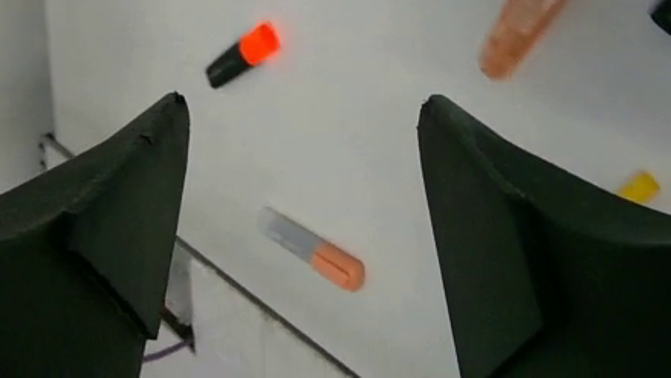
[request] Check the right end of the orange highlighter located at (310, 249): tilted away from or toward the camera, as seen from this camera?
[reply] toward
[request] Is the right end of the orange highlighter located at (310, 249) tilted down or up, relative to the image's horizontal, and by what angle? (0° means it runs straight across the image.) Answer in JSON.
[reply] {"direction": "down", "degrees": 33}
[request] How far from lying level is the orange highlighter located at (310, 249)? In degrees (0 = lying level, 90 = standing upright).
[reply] 2°
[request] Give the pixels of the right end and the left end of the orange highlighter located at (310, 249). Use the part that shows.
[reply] (363, 283) and (259, 215)
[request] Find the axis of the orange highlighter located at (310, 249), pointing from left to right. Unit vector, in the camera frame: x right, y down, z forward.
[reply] x=0.70, y=0.35, z=-0.63
